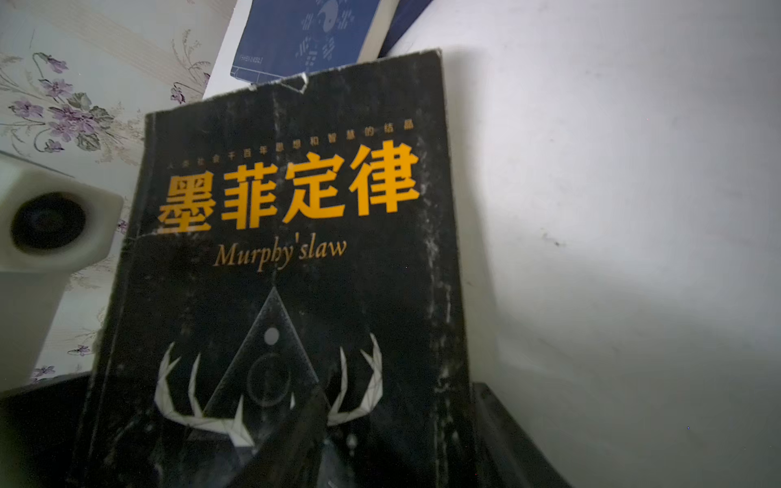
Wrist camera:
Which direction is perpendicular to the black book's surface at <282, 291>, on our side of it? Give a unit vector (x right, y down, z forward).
[-0.26, -0.29, -0.92]
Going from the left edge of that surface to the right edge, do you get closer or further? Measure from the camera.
Closer.
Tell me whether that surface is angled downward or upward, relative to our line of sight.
Upward.
